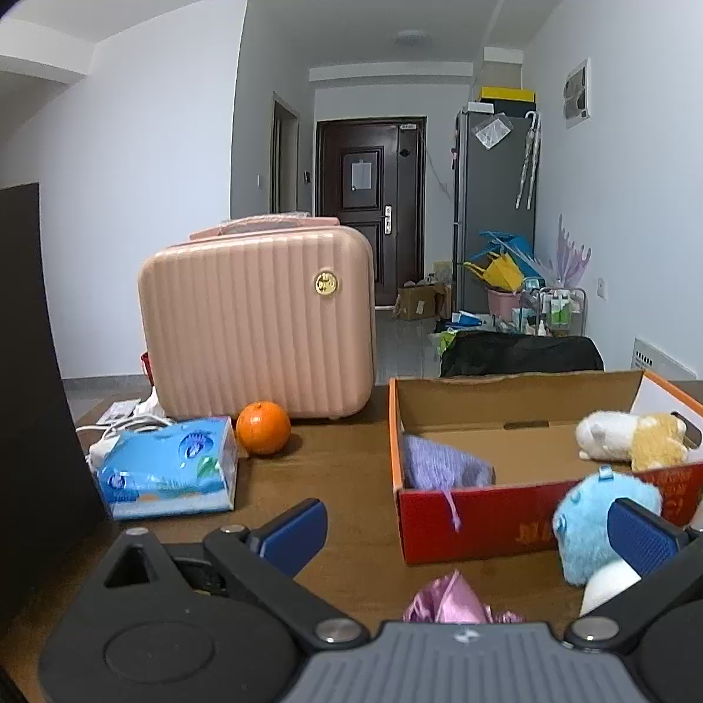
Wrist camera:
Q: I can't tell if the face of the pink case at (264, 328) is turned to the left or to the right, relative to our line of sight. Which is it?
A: to the left
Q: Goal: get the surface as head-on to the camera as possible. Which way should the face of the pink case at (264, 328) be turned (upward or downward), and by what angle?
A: turn it 14° upward
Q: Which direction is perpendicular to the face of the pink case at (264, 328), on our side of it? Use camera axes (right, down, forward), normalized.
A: [-0.09, 0.28, -0.95]
